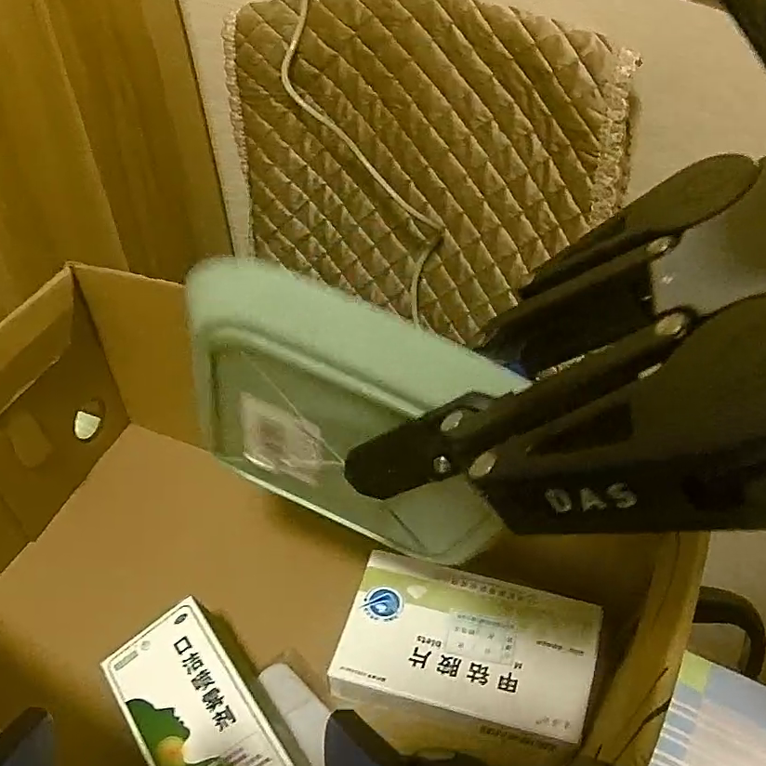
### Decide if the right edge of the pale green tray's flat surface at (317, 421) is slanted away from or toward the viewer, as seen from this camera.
Toward.

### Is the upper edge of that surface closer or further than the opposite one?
Closer.

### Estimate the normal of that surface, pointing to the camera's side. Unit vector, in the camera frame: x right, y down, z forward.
[-0.37, 0.72, -0.59]

